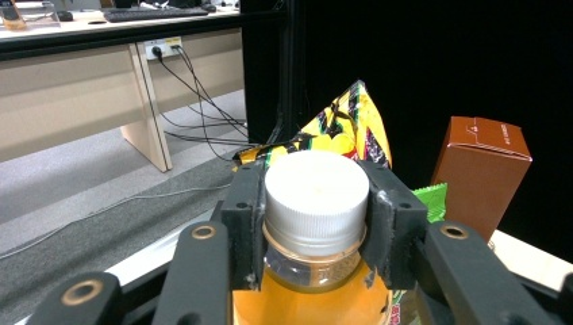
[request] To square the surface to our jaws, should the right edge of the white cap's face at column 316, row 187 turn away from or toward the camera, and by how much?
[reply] turn it toward the camera by 2 degrees
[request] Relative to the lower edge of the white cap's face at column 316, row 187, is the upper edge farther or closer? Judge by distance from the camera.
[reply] farther
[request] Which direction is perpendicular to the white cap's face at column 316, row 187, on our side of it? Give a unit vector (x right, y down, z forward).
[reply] (0.03, -0.82, -0.57)
